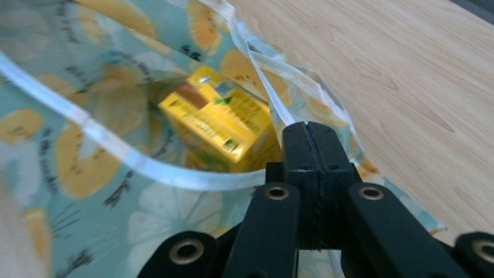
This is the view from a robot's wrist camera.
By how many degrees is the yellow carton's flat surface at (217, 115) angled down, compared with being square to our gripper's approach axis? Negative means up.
-44
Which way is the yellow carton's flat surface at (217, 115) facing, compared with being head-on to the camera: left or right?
Left
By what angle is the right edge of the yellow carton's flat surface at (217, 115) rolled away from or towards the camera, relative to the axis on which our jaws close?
0 degrees
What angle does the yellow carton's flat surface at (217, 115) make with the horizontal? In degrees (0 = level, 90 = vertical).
4 degrees
